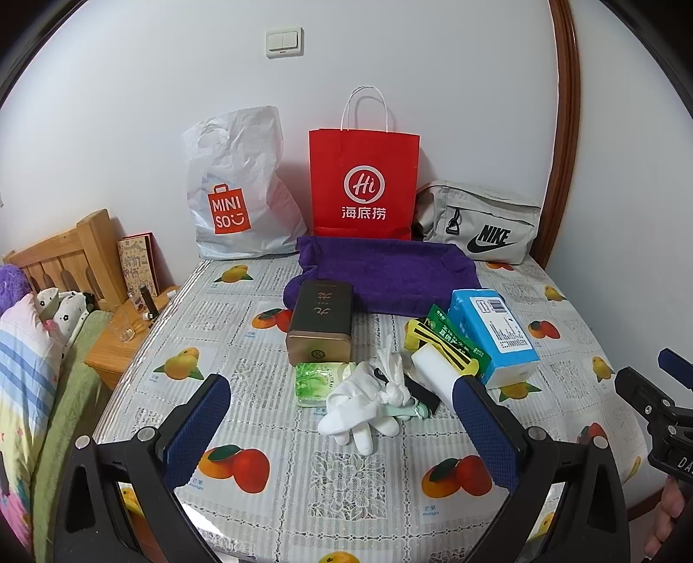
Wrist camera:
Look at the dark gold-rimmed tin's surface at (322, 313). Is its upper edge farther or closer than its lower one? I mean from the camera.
farther
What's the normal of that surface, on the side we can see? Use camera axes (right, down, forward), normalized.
[0.03, -0.82, -0.58]
